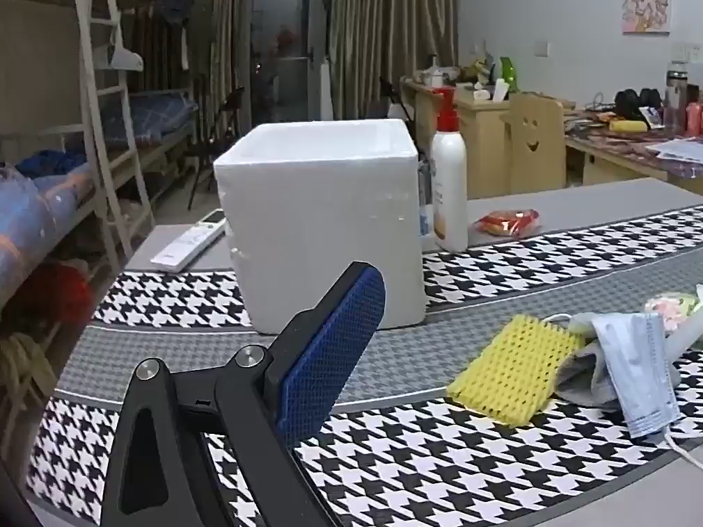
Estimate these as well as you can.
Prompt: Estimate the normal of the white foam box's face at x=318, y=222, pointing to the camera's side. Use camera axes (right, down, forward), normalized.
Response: (-0.02, 0.47, -0.88)

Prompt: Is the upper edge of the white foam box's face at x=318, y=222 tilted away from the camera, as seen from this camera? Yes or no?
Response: No.

